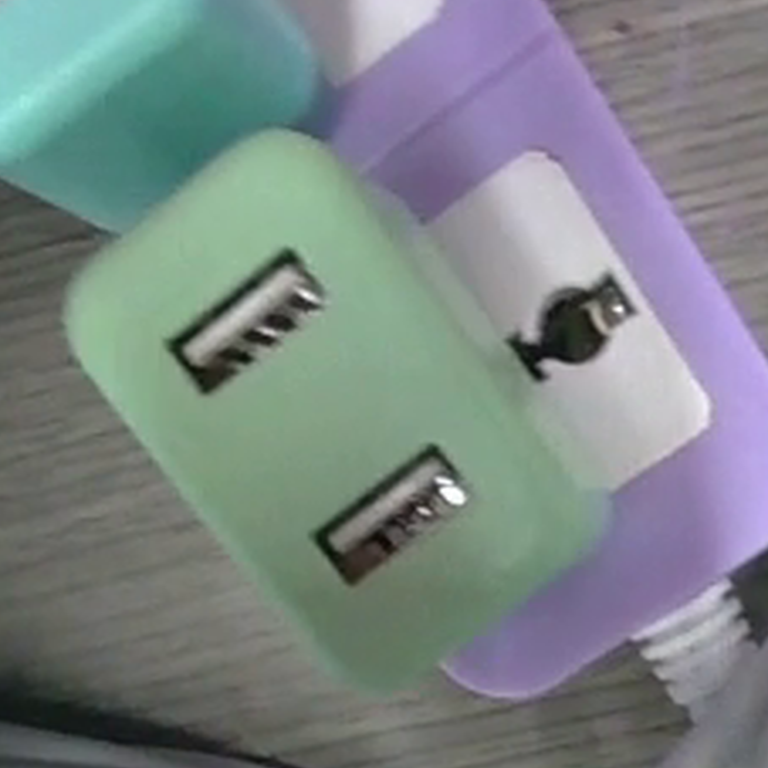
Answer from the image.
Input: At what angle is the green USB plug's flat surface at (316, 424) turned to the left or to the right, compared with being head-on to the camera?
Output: to the left by 14°
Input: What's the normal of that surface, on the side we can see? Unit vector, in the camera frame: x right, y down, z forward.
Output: [-0.19, -0.03, -0.98]
